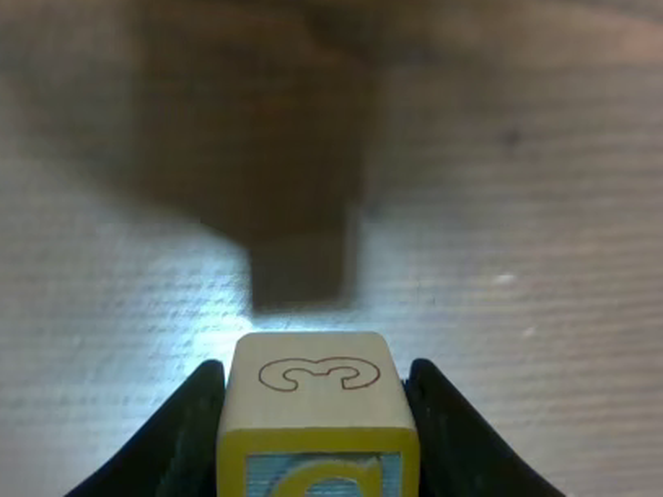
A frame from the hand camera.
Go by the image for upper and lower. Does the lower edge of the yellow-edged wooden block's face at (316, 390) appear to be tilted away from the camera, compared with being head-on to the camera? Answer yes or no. No
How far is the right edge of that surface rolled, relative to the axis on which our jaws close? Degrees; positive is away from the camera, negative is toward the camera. -1
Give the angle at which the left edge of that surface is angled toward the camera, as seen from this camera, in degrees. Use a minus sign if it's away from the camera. 0
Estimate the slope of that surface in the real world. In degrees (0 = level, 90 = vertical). 88°
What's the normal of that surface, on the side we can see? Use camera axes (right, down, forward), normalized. x=0.01, y=-0.95, z=-0.31
